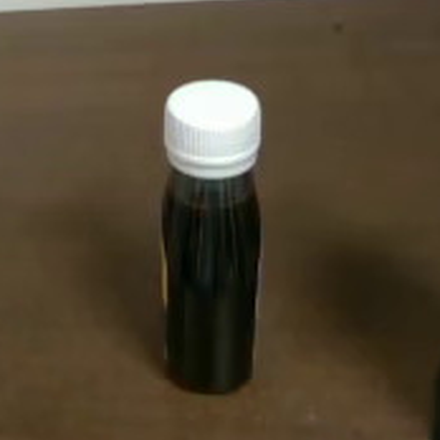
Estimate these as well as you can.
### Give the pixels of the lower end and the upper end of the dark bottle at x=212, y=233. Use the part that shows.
x=213, y=392 and x=211, y=82

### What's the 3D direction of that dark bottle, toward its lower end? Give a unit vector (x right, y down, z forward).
(-0.01, 0.85, 0.53)

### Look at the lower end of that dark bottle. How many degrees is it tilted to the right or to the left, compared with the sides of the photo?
0 degrees

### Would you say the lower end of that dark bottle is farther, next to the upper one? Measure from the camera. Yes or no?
yes

